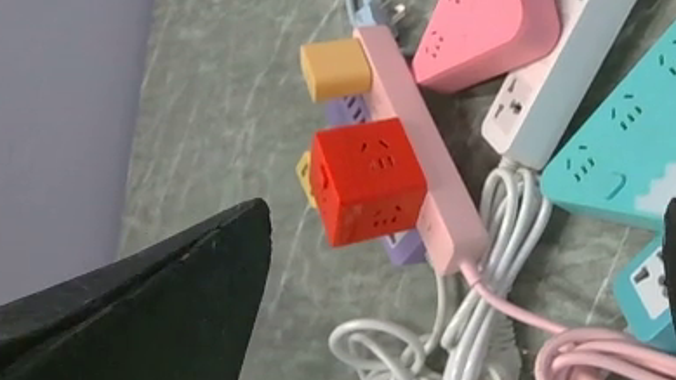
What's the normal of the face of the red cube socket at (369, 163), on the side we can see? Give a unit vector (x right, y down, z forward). [0.08, -0.53, -0.84]
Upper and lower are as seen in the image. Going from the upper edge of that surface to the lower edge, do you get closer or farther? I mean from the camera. Closer.
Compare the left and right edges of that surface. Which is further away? The right edge.
